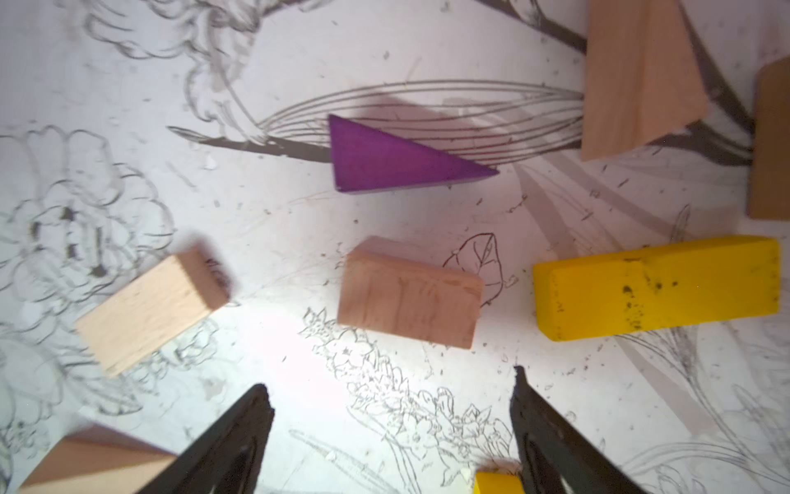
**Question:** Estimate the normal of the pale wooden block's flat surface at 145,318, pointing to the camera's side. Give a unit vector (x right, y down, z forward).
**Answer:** x=-0.03, y=0.13, z=-0.99

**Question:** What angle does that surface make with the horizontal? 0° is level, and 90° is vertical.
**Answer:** 1 degree

